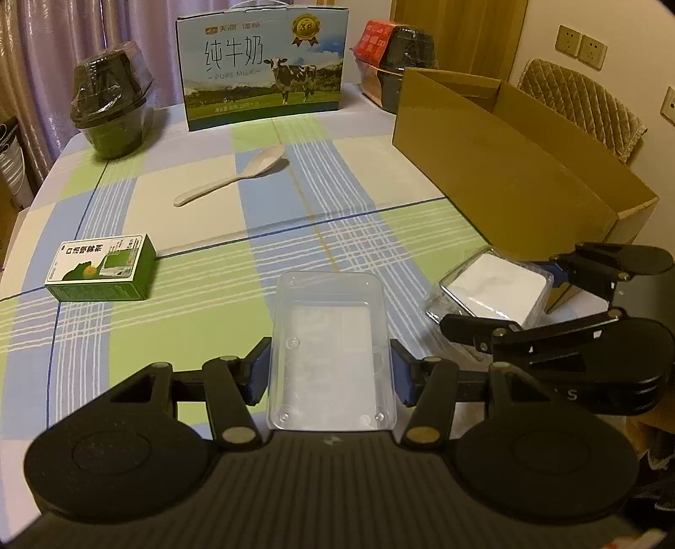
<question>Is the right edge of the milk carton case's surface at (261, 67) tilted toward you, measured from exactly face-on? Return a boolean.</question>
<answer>false</answer>
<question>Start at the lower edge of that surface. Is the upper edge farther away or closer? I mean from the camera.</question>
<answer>closer</answer>
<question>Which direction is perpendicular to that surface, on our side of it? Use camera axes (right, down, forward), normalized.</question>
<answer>x=0.37, y=0.74, z=-0.56</answer>
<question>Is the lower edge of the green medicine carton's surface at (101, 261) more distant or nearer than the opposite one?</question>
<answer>nearer</answer>
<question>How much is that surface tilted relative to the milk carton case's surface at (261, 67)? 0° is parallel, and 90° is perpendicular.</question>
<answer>86 degrees</answer>
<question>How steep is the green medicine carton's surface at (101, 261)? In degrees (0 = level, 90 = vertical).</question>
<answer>3 degrees</answer>
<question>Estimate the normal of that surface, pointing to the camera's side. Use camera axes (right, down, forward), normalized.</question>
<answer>x=0.11, y=-0.58, z=-0.81</answer>
